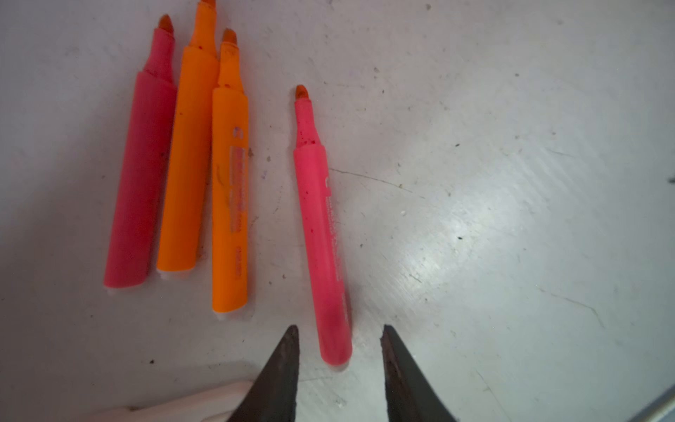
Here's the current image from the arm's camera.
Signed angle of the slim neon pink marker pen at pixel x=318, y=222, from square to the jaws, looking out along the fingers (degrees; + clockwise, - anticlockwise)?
-9
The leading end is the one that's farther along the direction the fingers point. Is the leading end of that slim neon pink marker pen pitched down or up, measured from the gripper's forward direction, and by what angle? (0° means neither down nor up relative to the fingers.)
65 deg up
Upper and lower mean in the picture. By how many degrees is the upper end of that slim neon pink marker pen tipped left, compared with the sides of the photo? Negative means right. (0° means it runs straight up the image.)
8
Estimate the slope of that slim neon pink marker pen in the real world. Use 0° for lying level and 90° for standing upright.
3 deg
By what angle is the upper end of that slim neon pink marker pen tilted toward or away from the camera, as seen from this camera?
5 deg toward
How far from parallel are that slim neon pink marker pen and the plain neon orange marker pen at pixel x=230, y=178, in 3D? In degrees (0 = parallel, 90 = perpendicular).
10 deg
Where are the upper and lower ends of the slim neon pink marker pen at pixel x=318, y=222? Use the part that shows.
x=300, y=85 and x=337, y=365
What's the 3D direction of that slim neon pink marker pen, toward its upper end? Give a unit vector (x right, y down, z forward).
[-0.14, -0.99, -0.04]
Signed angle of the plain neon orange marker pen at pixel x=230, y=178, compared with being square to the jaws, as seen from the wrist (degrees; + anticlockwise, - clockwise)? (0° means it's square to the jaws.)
-2
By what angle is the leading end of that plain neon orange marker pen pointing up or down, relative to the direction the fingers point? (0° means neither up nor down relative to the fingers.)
68 deg up
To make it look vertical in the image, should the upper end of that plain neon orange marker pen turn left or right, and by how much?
0 deg
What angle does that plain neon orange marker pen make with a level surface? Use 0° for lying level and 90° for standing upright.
1 deg
